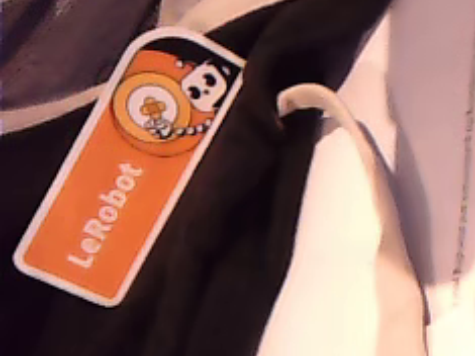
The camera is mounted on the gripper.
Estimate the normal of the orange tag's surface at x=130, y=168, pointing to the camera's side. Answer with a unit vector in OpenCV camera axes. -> [-0.04, 0.01, -1.00]
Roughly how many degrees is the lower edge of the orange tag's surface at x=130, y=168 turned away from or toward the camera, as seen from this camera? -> 1 degree away from the camera
